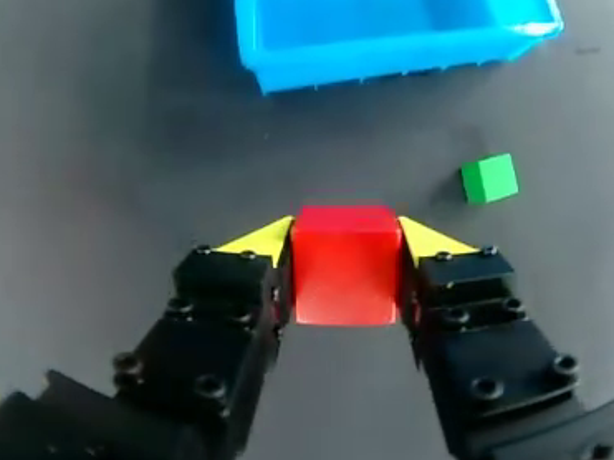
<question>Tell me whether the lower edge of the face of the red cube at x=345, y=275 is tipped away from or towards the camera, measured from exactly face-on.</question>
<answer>away from the camera</answer>
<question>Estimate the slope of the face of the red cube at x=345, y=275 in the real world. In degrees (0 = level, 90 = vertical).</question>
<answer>17°</answer>
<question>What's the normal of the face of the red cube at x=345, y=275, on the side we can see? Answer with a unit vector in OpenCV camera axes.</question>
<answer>x=-0.13, y=0.34, z=-0.93</answer>
